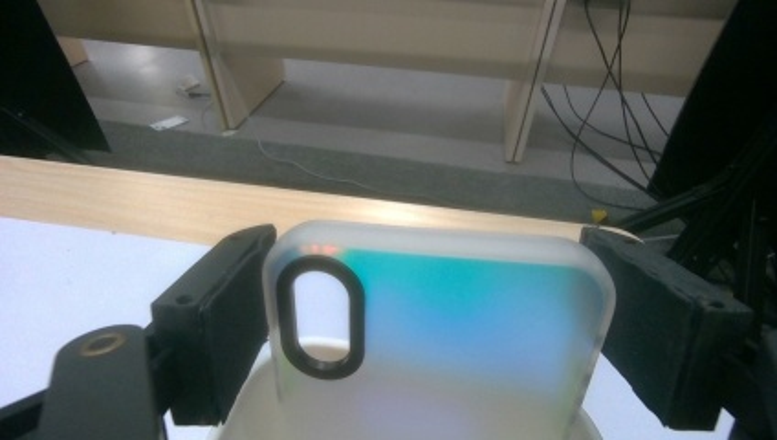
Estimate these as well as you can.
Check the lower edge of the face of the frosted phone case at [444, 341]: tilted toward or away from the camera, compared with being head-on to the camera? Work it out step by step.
Normal (right, down, forward): x=-0.06, y=0.35, z=-0.93
Result: away from the camera

